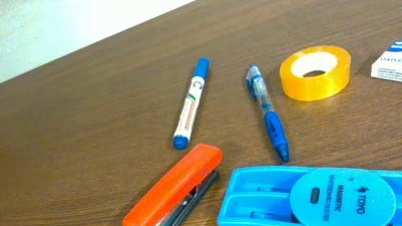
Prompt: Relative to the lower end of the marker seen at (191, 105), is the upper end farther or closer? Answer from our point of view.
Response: Farther.

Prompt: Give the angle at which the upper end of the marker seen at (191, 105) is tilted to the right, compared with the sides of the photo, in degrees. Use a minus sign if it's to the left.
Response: 16

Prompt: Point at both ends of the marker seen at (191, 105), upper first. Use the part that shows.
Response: (205, 57) and (178, 149)

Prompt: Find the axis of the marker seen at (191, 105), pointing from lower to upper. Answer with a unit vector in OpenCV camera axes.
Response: (0.16, -0.65, 0.74)

